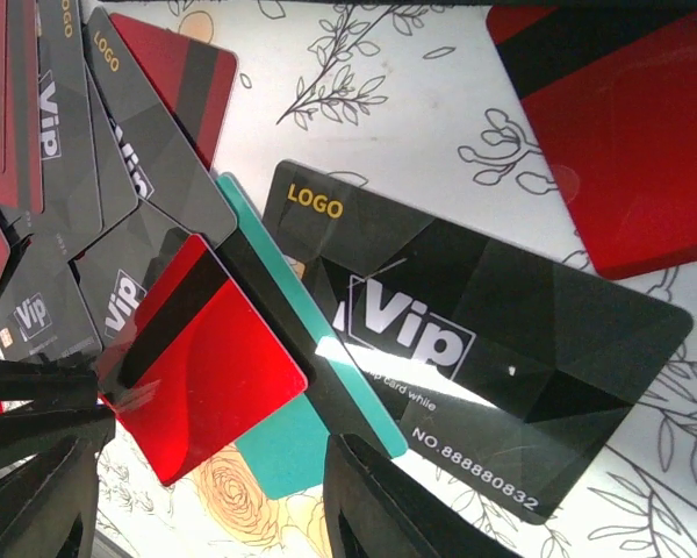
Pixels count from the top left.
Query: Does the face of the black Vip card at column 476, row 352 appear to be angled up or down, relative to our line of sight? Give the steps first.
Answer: Normal (right, down, forward): x=-0.42, y=0.21, z=-0.88
Result: Down
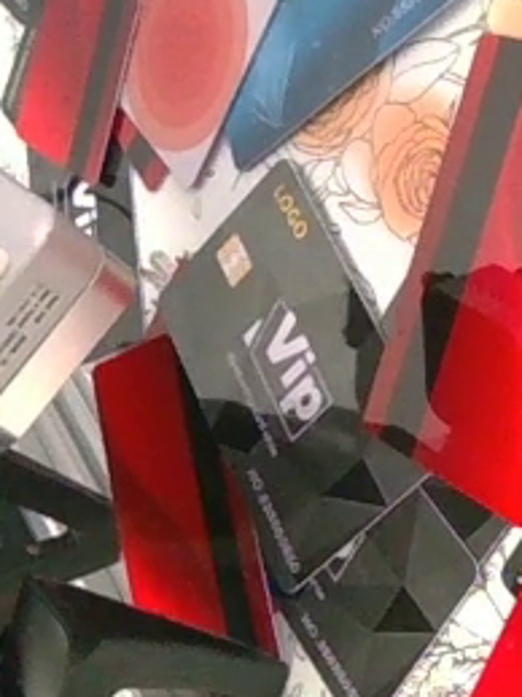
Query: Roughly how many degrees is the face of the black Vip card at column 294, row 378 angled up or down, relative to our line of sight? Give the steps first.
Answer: Normal (right, down, forward): x=-0.79, y=-0.04, z=-0.61
Result: 2 degrees up
